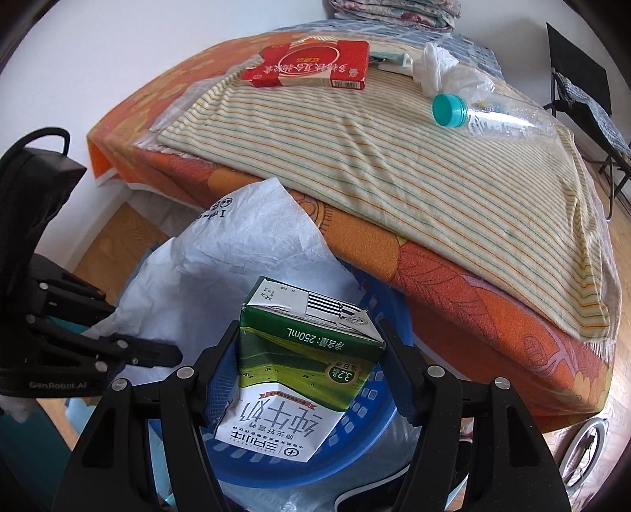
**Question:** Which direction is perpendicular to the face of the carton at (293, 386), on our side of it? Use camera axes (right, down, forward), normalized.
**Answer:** x=0.02, y=0.12, z=-0.99

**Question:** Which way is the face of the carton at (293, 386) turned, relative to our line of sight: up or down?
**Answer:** Down.

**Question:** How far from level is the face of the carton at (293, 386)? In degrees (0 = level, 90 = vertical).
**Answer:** 31 deg.

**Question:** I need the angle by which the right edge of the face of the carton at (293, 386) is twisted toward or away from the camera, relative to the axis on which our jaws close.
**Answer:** 0 deg.

